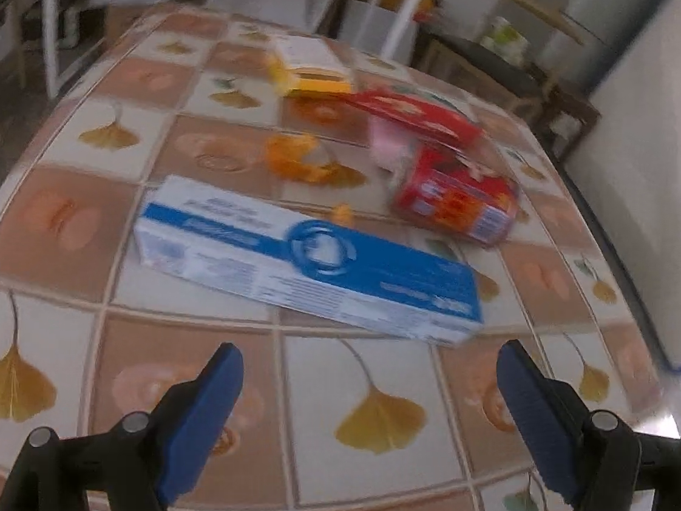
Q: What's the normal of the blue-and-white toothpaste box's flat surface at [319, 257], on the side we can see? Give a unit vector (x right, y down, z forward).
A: x=0.30, y=-0.61, z=-0.73
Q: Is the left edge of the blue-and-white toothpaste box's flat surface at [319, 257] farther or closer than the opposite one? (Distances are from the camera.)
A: closer
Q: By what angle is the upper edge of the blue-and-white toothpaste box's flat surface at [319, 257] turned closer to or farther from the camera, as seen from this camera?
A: 39° farther
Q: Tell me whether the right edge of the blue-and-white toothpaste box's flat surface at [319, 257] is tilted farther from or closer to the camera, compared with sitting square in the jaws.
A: farther
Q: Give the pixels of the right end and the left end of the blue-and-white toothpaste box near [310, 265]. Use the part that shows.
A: [485, 312] and [138, 214]
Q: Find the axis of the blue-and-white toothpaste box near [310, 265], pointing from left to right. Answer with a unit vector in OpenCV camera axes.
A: x=0.95, y=0.27, z=0.16
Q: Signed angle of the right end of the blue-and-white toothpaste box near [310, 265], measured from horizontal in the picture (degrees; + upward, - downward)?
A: -16
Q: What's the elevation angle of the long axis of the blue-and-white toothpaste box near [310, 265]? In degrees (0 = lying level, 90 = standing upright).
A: 1°
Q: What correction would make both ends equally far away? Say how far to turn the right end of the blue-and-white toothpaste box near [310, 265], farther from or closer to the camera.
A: turn it 7° closer to the camera
